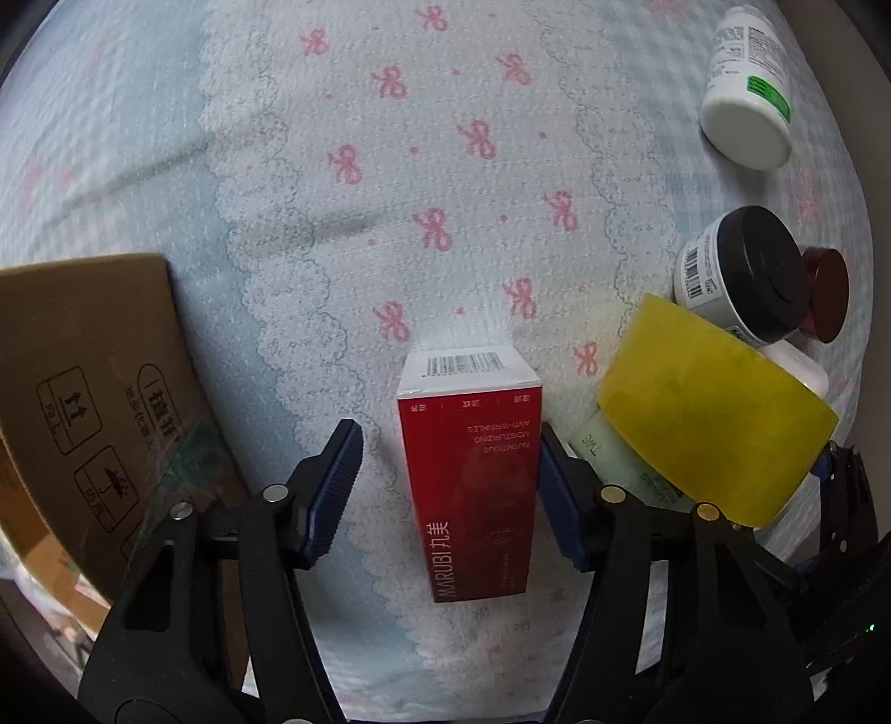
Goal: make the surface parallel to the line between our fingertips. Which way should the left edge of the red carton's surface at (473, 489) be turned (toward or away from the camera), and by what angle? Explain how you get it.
Normal (right, down, forward): x=0.05, y=0.29, z=-0.96
Line between the fingertips: x=1.00, y=0.01, z=0.01
Result: Turn it away from the camera by 2°.
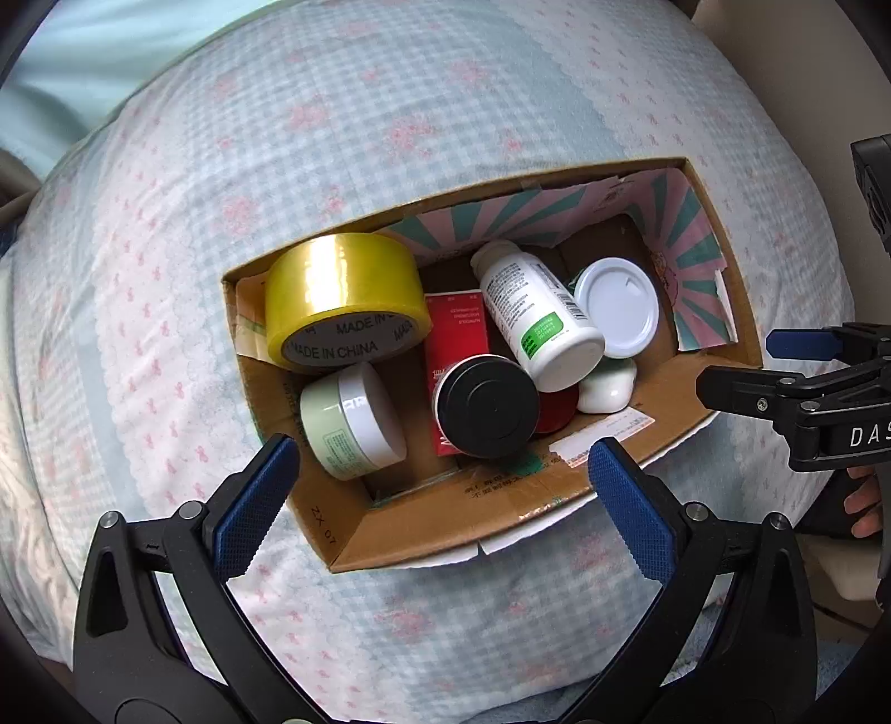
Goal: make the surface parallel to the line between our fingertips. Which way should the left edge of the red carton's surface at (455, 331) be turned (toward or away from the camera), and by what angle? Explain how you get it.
Normal (right, down, forward): x=0.07, y=-0.04, z=-1.00
Line between the fingertips: x=1.00, y=0.01, z=0.01
Result: Turn it away from the camera by 3°.
